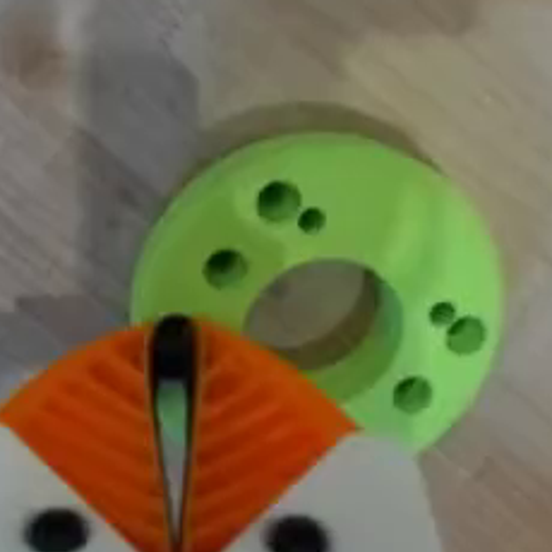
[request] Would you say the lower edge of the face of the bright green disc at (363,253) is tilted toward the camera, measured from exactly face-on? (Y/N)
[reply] N
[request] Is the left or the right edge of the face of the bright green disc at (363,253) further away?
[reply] the right edge
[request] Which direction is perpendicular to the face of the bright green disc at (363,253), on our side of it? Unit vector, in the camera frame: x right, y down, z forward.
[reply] x=0.22, y=0.32, z=-0.92
